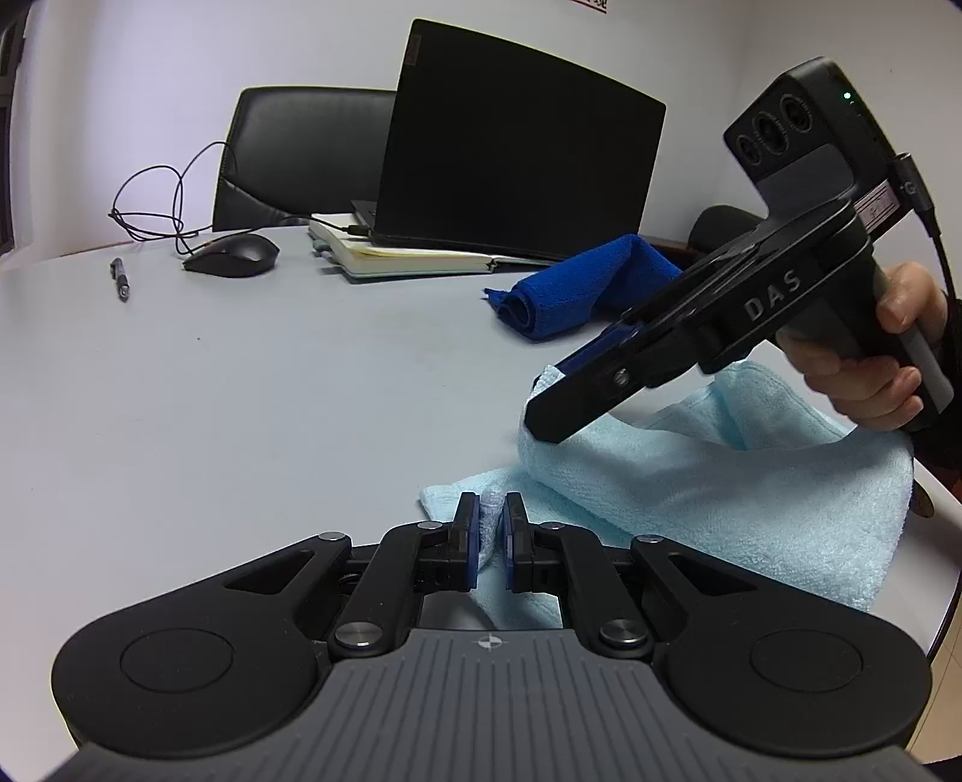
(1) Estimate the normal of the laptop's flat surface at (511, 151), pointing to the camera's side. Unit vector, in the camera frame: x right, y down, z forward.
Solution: [0.38, 0.50, -0.78]
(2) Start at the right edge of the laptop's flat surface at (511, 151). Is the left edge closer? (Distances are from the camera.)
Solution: Yes.
